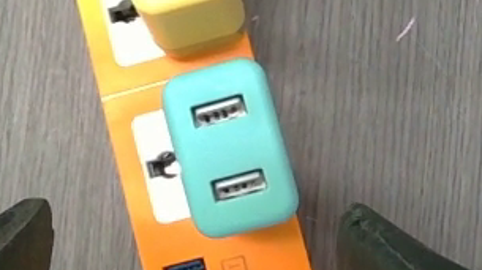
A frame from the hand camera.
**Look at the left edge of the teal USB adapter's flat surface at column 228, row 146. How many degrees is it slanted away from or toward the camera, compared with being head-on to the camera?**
2° away.

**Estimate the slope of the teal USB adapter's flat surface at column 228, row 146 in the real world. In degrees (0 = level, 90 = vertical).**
2°.

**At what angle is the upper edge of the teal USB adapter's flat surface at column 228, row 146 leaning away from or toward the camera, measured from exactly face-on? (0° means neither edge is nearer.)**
1° away.

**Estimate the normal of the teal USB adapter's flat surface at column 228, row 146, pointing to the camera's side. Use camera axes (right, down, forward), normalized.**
x=-0.01, y=-0.03, z=-1.00

